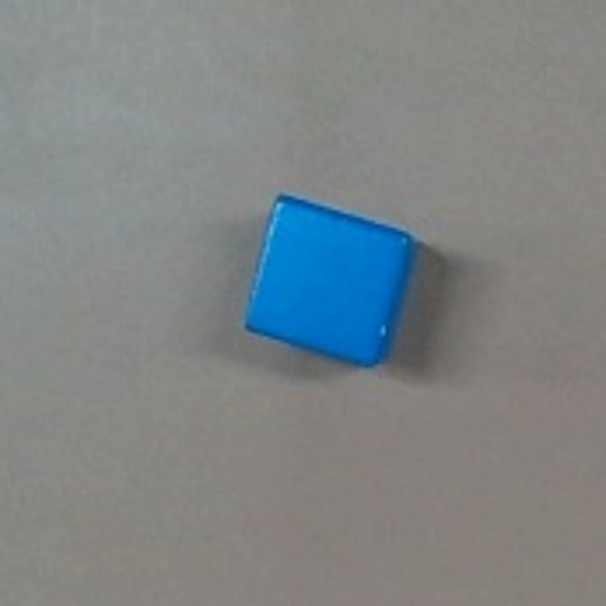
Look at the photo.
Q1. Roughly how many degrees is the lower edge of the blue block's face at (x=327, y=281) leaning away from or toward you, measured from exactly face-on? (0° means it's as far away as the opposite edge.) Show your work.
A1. Normal (right, down, forward): (-0.15, -0.03, -0.99)
Result: Toward me by 3 degrees

